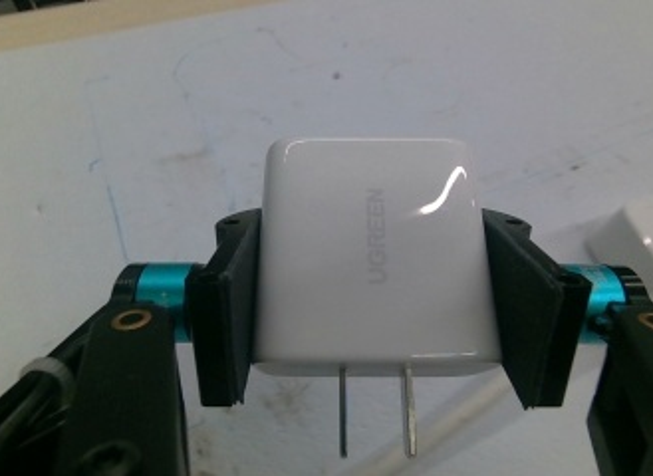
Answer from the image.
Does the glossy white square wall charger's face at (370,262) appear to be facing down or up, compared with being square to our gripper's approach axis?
up
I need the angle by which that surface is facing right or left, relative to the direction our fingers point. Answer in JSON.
{"direction": "none", "degrees": 0}
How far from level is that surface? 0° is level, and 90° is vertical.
10 degrees
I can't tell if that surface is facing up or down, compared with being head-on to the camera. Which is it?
up
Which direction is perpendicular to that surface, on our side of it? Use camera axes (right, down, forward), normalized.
x=-0.01, y=-0.39, z=-0.92
